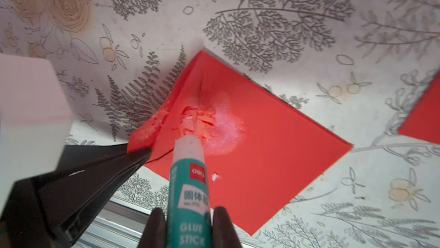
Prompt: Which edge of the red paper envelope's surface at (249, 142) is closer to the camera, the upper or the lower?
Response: Upper

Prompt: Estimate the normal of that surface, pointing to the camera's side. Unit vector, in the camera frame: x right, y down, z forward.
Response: [-0.10, 0.55, -0.83]

